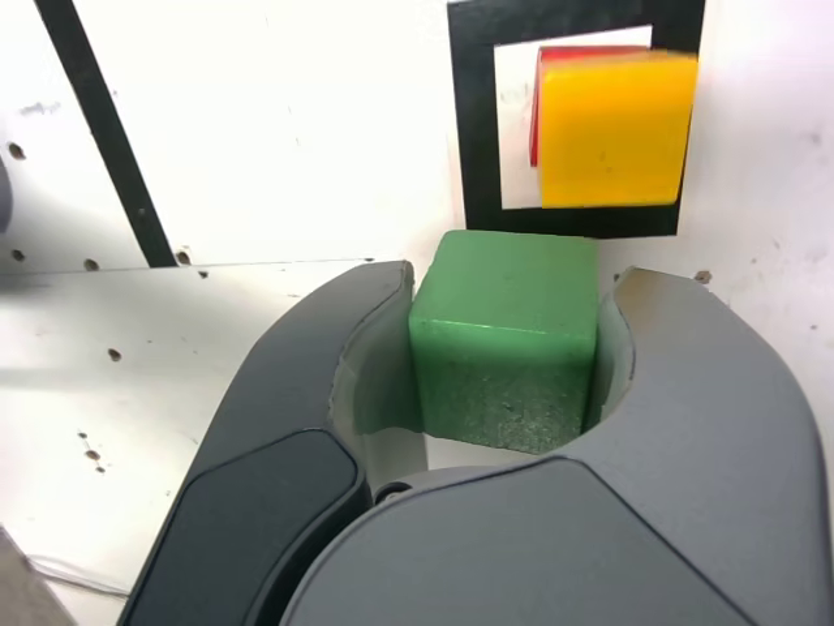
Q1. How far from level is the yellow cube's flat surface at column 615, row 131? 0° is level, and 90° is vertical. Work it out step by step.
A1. Normal (right, down, forward): [-0.20, 0.51, -0.83]
Up: [-0.17, 0.49, -0.85]
Result: 2 degrees

